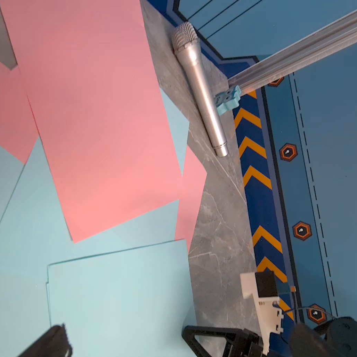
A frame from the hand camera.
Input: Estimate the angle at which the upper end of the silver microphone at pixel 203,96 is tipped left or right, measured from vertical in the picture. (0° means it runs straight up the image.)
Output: Left by 19 degrees.
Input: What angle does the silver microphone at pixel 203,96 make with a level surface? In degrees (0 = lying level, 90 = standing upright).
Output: 4 degrees.
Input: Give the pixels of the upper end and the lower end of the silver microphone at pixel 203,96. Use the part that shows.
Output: 179,25 and 223,156
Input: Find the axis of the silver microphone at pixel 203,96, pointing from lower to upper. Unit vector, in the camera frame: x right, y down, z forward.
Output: x=-0.40, y=-0.85, z=-0.33
